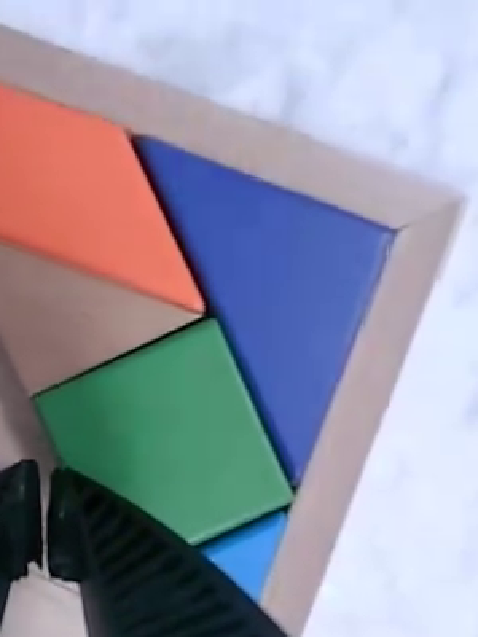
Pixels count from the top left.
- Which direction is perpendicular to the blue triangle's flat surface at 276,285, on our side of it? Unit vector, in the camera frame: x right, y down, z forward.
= x=0.26, y=-0.06, z=-0.96
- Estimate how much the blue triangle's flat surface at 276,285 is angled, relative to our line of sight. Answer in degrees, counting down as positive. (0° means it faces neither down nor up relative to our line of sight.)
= -6
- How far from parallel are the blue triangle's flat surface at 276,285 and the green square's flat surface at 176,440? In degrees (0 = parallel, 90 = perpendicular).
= 4 degrees
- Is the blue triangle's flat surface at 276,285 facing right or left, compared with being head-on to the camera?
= right
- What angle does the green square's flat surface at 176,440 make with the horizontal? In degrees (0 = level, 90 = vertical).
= 3 degrees
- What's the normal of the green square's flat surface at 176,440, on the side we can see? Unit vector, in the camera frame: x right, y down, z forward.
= x=0.21, y=-0.03, z=-0.98
